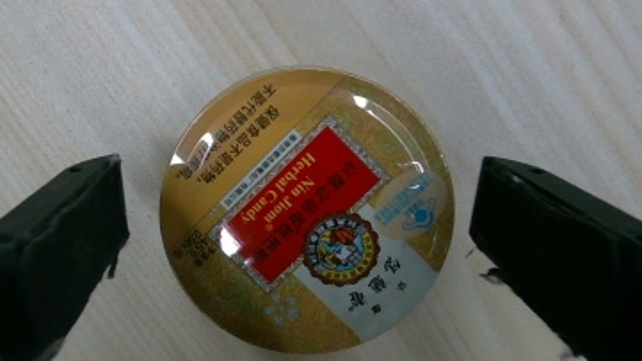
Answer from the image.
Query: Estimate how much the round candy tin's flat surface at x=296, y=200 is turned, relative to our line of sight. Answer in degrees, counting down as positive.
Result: 13
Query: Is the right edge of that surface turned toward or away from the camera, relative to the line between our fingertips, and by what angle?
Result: toward by 2°
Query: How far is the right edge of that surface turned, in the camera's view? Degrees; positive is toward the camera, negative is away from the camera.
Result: -3
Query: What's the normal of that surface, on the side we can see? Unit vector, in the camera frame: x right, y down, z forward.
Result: x=0.12, y=0.17, z=-0.98
